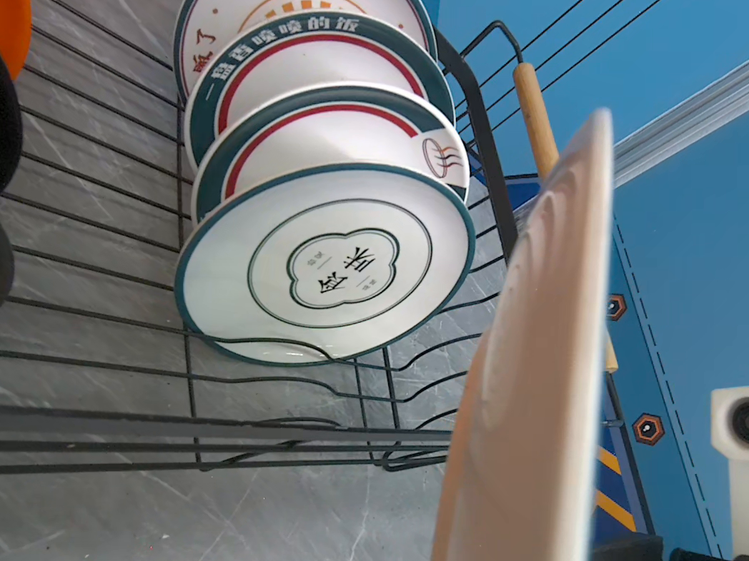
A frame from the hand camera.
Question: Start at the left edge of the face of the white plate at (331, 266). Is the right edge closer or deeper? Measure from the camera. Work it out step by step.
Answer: Normal (right, down, forward): [0.26, 0.78, -0.57]
Result: deeper

